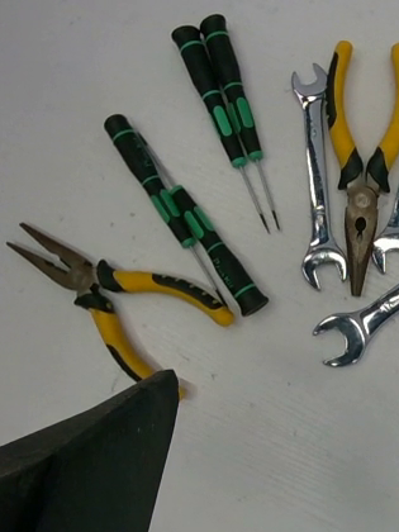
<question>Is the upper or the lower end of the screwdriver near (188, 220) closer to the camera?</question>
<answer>The lower end</answer>
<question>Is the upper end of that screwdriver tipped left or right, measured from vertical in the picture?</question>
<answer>Left</answer>
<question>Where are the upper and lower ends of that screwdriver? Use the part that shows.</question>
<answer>(105, 120) and (261, 307)</answer>
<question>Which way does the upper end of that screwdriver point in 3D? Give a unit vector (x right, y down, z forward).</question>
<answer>x=-0.60, y=-0.74, z=0.30</answer>
